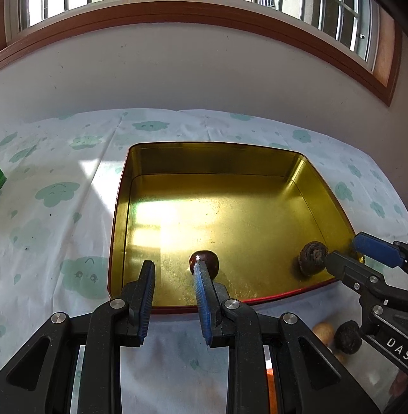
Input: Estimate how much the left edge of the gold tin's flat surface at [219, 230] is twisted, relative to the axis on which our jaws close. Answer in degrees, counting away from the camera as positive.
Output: -1
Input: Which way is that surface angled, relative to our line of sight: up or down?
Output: up
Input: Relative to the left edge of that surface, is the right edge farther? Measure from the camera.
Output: yep
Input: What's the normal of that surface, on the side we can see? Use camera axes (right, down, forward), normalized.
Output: (0.15, -0.64, -0.75)
